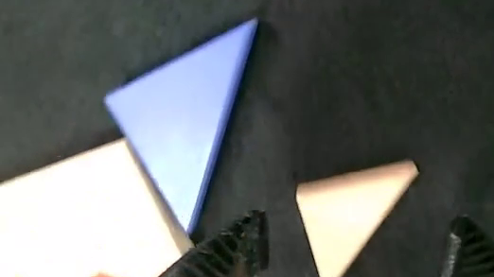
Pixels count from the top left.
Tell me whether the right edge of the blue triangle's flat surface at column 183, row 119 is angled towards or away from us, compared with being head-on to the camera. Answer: towards us
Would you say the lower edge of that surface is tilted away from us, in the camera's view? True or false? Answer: true
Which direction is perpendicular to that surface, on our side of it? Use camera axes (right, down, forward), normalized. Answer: [-0.22, 0.30, -0.93]
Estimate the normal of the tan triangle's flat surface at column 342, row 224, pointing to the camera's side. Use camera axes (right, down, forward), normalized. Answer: [-0.22, 0.27, -0.94]
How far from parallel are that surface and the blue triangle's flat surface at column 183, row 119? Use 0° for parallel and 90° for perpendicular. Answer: 2°
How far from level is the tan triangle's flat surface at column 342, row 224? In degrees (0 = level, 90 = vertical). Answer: 2°
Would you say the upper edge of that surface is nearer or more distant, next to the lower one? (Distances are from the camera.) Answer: nearer
